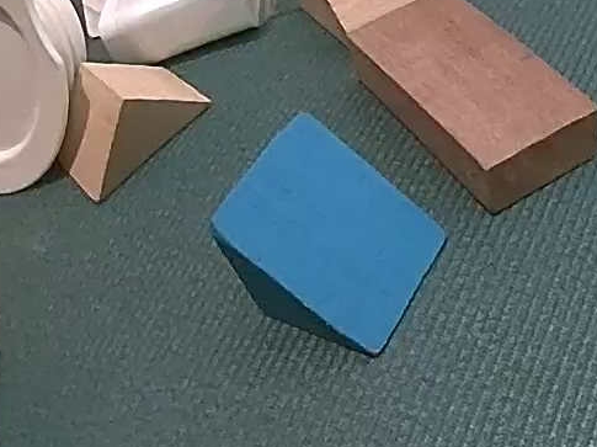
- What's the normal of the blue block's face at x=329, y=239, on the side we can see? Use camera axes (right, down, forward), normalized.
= [0.32, -0.23, -0.92]
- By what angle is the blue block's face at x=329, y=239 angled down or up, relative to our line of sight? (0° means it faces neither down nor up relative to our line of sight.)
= up by 13 deg
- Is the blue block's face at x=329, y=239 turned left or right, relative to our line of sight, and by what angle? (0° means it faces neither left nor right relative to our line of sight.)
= right by 21 deg
